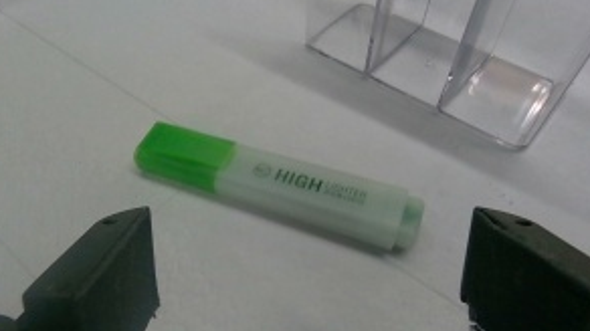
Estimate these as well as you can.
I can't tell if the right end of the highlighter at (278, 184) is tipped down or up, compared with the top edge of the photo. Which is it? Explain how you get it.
Ends: right (418, 227); left (138, 140)
Result: down
